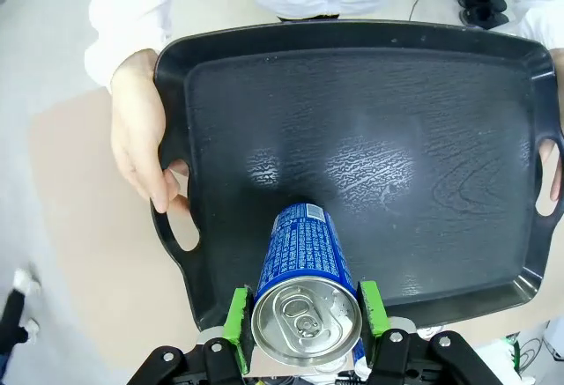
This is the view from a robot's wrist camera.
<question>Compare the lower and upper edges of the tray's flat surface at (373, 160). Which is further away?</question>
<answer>Lower</answer>
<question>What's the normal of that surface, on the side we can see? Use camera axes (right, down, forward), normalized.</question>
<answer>x=-0.06, y=0.23, z=-0.97</answer>
